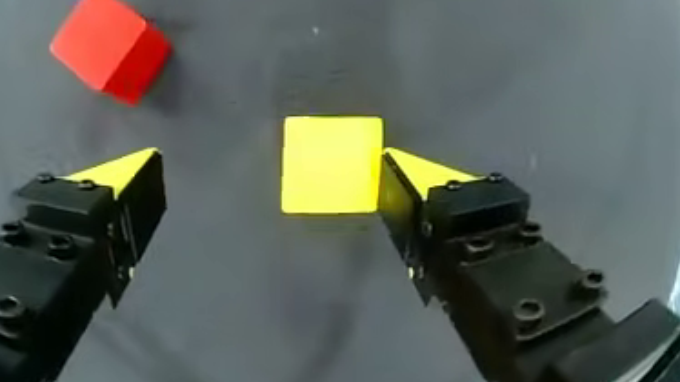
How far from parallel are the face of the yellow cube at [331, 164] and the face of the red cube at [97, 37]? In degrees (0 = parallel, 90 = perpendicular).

3 deg.

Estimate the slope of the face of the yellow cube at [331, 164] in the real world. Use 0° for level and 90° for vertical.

2 deg.

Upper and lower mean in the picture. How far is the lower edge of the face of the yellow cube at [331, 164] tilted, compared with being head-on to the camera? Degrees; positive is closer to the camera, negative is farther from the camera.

-2

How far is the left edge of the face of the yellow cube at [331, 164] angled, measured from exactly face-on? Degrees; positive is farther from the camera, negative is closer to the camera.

-6

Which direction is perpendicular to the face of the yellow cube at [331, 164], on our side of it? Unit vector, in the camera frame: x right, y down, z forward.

(0.13, 0.10, -0.99)

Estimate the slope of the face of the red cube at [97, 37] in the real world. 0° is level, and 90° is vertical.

5 deg.

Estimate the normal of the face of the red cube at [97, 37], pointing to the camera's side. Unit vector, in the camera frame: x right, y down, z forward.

(0.13, 0.16, -0.98)

